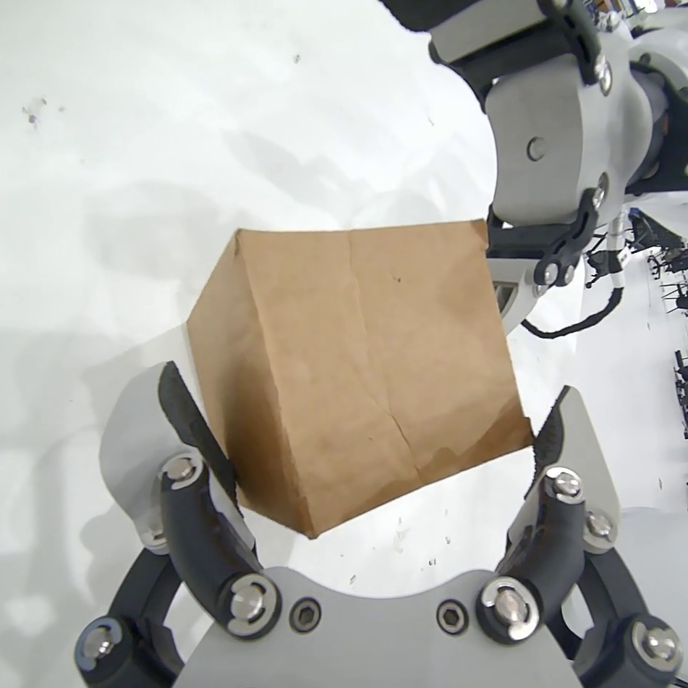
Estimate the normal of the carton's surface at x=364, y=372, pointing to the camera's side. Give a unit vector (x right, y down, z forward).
[0.32, -0.20, -0.93]
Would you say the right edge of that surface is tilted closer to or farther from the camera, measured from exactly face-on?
farther
